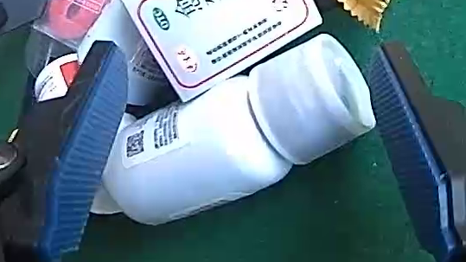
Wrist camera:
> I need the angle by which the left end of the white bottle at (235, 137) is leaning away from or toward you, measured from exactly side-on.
19° away.
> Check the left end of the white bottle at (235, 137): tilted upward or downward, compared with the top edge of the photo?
Down.
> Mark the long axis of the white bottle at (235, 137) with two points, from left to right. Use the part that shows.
(106, 193) and (360, 72)
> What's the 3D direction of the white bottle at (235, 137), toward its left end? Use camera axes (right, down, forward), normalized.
[-0.85, 0.43, 0.30]
